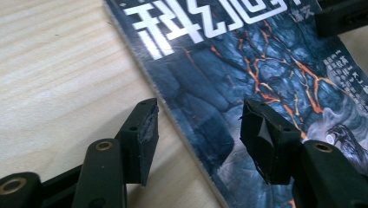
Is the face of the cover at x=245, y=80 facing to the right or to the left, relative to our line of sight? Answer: right
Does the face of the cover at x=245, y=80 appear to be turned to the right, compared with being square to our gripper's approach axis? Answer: yep
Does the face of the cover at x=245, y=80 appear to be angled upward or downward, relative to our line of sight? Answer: up
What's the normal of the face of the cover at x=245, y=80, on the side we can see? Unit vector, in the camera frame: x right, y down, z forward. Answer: (0.28, -0.29, -0.92)
